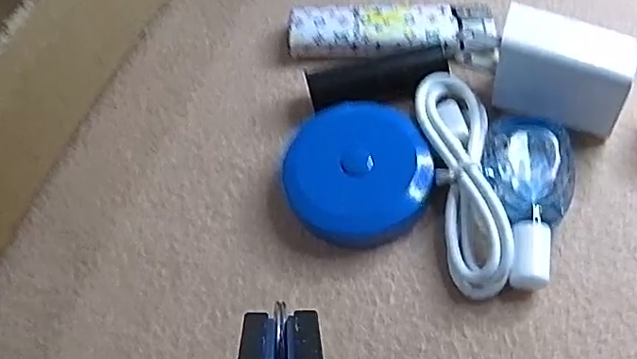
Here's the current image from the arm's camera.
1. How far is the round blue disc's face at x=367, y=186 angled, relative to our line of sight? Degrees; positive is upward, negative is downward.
27
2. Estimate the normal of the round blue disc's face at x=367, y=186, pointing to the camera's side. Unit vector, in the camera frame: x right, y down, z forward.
x=-0.15, y=-0.46, z=-0.88
